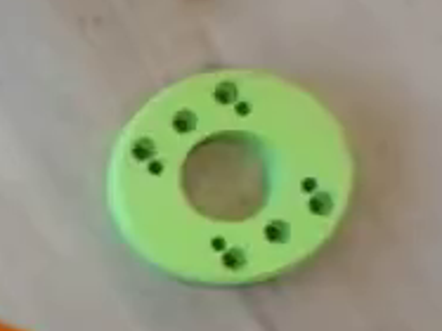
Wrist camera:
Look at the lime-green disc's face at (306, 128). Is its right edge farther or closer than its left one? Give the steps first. Normal (right, down, forward): [0.32, -0.26, -0.91]
Result: Farther
